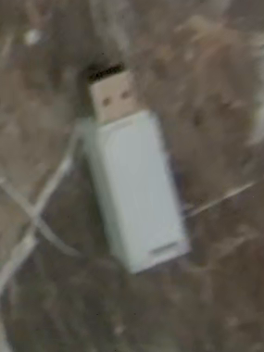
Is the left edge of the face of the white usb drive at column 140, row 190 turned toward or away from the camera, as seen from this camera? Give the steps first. Normal (right, down, forward): [0.59, 0.40, -0.70]
Result: Toward.
